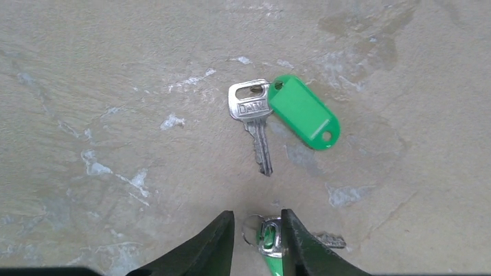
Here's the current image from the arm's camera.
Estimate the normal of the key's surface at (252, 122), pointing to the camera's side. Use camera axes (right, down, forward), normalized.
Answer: x=-0.05, y=0.10, z=-0.99
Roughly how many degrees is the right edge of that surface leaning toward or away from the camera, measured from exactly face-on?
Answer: Toward the camera by 2°.
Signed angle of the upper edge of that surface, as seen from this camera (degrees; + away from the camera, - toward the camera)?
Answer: -3
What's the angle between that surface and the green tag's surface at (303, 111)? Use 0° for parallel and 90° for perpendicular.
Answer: 4°.
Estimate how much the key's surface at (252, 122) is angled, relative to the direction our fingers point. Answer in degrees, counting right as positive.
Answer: 3
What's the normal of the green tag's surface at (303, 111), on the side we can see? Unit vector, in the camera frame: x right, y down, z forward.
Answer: x=0.01, y=0.09, z=-1.00
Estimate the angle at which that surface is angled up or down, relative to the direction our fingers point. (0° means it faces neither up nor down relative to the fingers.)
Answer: Up by 37°.
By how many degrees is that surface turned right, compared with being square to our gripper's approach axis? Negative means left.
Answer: 7
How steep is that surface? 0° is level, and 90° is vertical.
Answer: 3°.
